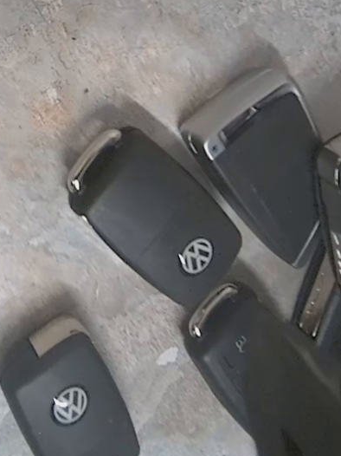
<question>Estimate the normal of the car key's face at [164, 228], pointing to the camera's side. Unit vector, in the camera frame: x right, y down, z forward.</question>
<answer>(0.53, 0.46, -0.71)</answer>
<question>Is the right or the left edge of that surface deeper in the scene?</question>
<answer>The right edge</answer>
